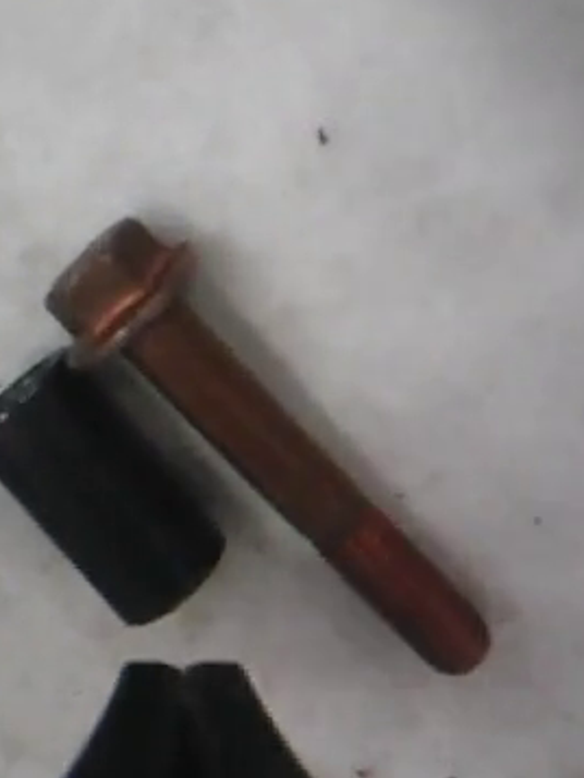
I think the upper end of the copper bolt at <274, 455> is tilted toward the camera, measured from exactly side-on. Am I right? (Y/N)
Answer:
Y
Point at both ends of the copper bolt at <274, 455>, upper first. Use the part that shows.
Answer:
<80, 254> and <477, 664>
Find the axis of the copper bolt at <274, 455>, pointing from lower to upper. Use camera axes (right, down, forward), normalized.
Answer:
[-0.64, -0.69, -0.34]
